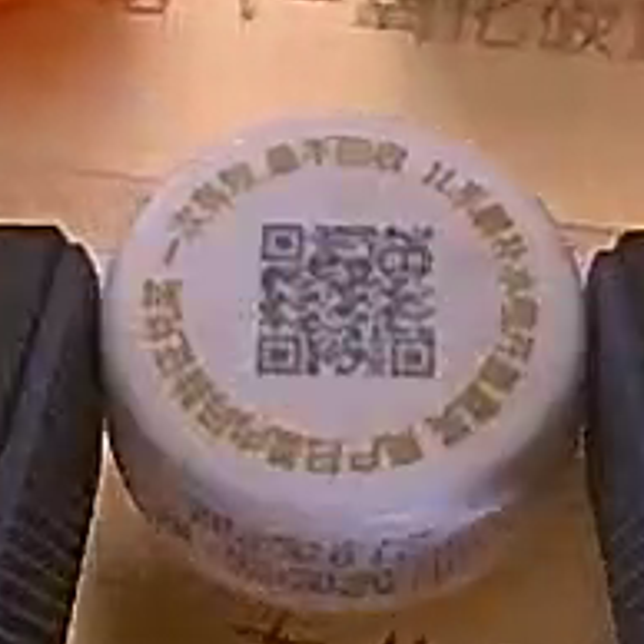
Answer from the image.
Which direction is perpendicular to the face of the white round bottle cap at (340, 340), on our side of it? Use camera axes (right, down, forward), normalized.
(-0.08, -0.40, -0.91)

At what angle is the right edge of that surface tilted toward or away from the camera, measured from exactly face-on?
toward the camera by 5 deg

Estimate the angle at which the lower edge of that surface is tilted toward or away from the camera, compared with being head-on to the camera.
toward the camera by 23 deg

